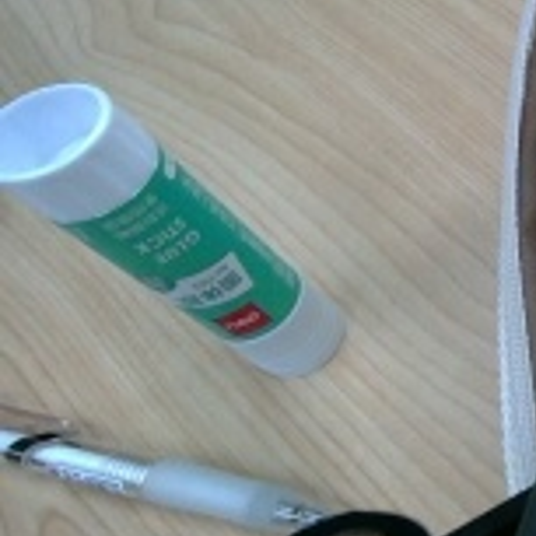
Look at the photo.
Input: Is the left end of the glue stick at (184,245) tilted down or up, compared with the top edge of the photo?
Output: up
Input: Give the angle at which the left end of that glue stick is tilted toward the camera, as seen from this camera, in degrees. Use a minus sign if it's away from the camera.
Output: 41
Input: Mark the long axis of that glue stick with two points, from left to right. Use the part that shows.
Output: (8,104) and (325,360)
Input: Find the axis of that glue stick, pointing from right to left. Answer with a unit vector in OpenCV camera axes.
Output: [-0.50, -0.53, -0.69]
